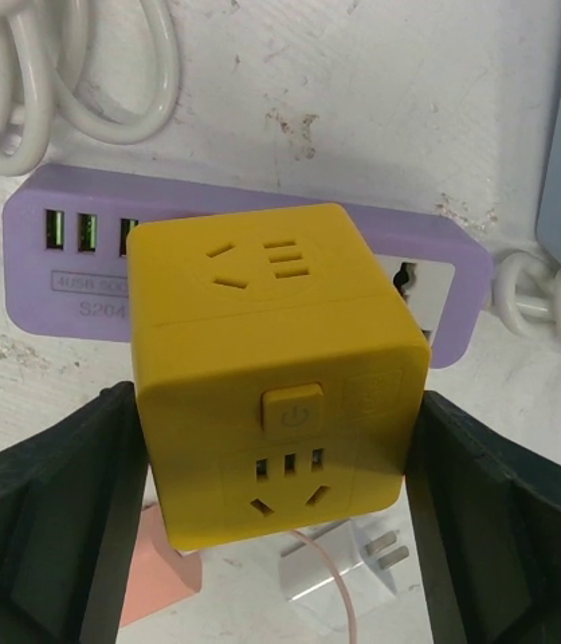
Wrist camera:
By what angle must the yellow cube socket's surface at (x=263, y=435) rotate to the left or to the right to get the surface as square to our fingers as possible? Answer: turn it left by 12 degrees
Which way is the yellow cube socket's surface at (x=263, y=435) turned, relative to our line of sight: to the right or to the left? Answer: right
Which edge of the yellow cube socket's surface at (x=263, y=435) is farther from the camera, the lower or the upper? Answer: lower
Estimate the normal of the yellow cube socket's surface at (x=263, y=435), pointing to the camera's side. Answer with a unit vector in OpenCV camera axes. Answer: [0.20, 0.56, -0.80]
